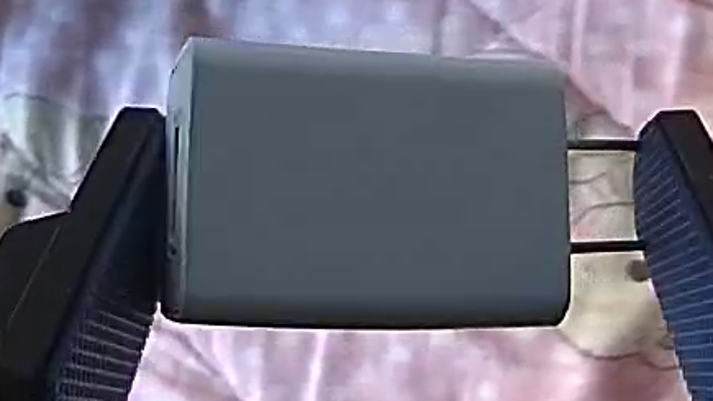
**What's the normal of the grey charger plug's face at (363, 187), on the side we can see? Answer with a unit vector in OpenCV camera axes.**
x=0.21, y=-0.07, z=-0.97

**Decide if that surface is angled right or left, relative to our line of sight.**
Right

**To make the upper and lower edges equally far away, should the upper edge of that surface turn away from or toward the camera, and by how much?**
Turn it toward the camera by 5°

